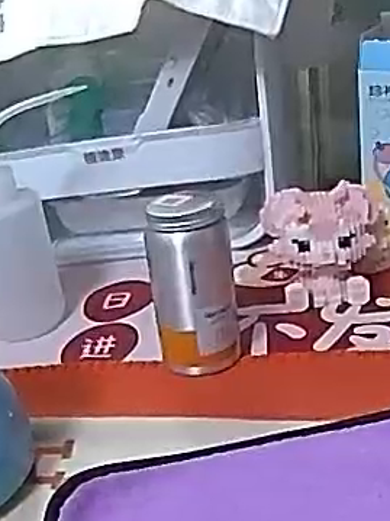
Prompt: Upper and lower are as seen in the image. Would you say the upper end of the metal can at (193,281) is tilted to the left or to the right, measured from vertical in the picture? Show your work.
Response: Ends: upper (179,191); lower (208,373)
Result: Left.

